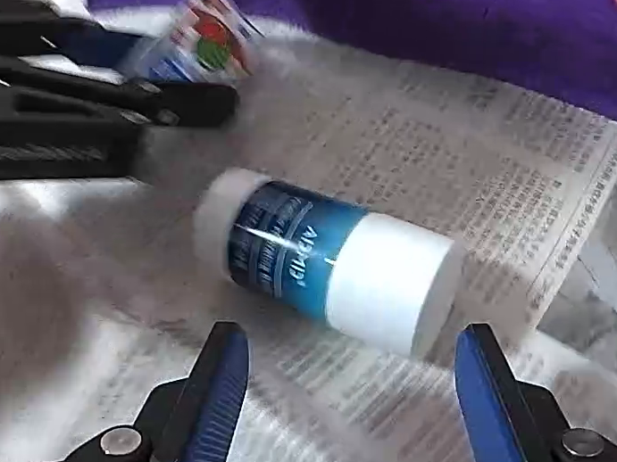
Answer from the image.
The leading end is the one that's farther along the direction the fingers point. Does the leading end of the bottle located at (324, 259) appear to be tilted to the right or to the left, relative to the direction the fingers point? Left.
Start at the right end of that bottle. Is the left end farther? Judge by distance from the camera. Yes.
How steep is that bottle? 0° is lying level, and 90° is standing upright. 1 degree.
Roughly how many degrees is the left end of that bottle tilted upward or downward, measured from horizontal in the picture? Up by 24 degrees.
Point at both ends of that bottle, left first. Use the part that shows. (200, 202) and (449, 313)
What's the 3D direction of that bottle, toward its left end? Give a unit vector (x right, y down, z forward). [-0.82, -0.36, 0.44]
